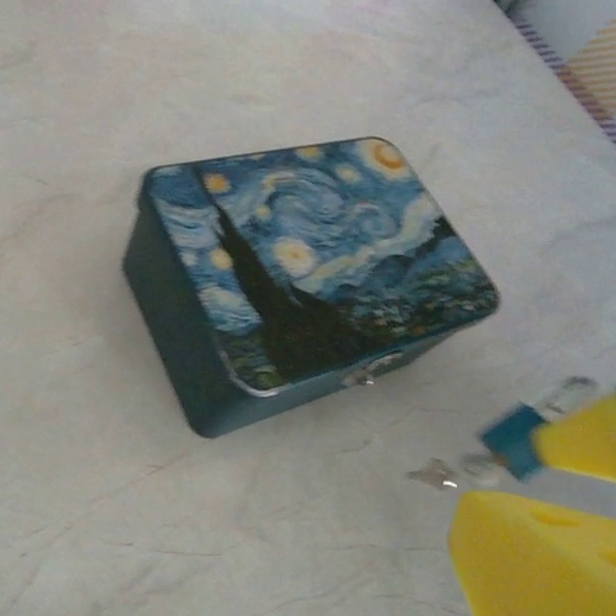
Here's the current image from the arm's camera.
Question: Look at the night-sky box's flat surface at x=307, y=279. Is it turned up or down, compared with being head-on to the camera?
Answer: up

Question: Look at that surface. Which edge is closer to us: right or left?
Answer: the left edge

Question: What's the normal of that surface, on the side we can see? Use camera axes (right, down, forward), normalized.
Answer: [0.44, -0.48, -0.76]

